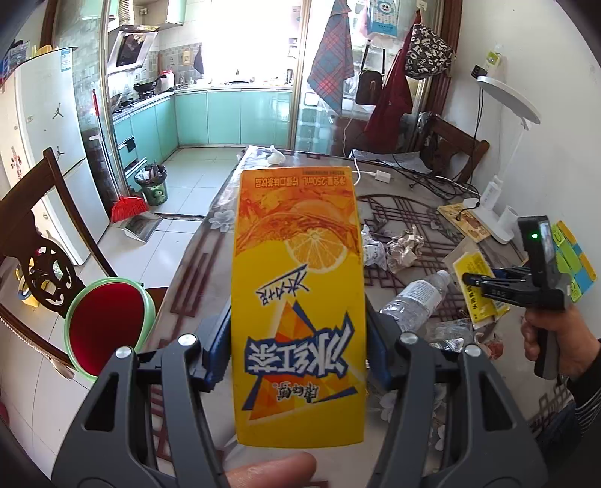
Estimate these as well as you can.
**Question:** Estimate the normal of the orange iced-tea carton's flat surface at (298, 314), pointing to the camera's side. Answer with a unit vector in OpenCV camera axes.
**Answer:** [-0.01, -0.31, -0.95]

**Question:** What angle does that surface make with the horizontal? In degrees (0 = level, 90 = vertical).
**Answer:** 27°

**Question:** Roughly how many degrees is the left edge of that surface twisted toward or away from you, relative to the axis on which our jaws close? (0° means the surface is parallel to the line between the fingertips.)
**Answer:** 2° away

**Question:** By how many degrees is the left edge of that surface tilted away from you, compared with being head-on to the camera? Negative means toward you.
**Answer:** 1

